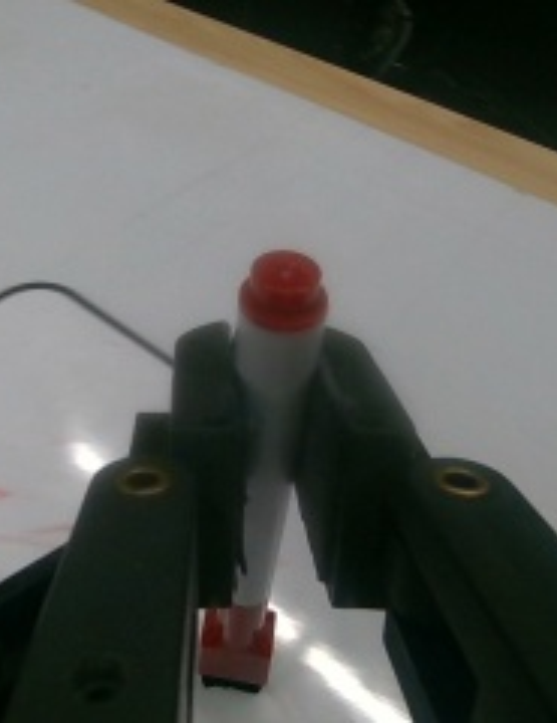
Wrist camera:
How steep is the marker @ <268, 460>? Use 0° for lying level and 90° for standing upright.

74°.

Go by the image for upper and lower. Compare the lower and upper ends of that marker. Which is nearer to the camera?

The upper end.

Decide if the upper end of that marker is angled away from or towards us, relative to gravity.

Away from us.

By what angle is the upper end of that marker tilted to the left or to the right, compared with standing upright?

To the left by 6°.

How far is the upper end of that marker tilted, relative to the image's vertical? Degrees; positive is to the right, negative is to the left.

6

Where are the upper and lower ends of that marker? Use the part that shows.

<289, 251> and <244, 689>

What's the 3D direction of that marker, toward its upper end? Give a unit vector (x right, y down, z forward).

(0.09, -0.86, -0.50)

